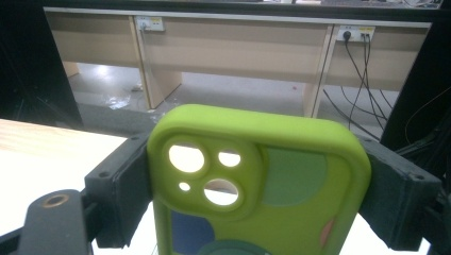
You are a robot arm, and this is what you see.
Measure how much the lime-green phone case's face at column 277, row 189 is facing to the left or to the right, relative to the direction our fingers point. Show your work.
Normal (right, down, forward): (-0.11, 0.32, -0.94)
Fingers: (0.00, -0.31, 0.95)
Result: Left by 6°
